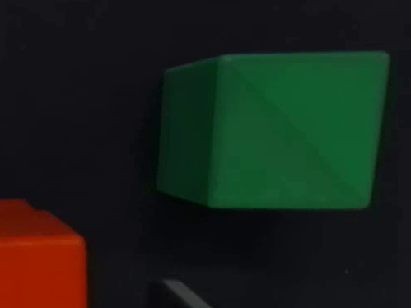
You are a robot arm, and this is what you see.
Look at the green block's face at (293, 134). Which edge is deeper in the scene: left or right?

Right.

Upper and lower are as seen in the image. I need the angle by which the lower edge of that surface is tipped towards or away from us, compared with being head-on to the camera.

3 degrees away.

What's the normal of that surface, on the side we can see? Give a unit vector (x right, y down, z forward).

(0.37, 0.07, -0.92)

